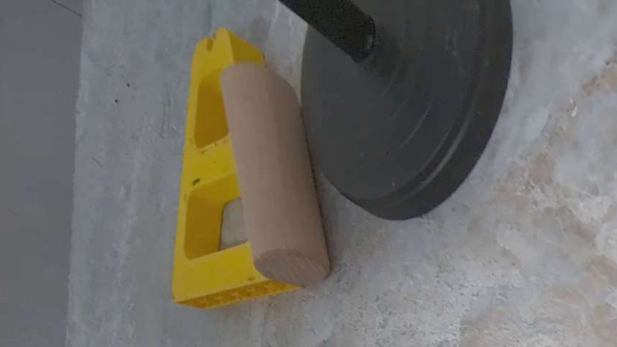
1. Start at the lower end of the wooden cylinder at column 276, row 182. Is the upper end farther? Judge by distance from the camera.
Yes.
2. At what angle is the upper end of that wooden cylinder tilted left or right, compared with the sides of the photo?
10° left.
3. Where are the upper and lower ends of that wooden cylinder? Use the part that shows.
column 255, row 63 and column 294, row 284
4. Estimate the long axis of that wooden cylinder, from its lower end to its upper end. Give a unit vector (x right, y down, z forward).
(-0.03, -0.80, 0.59)
